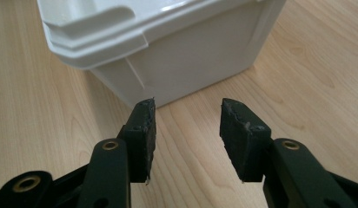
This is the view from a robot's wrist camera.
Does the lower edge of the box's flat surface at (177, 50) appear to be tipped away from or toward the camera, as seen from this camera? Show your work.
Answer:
Normal (right, down, forward): x=0.43, y=0.82, z=-0.37
Result: Away.
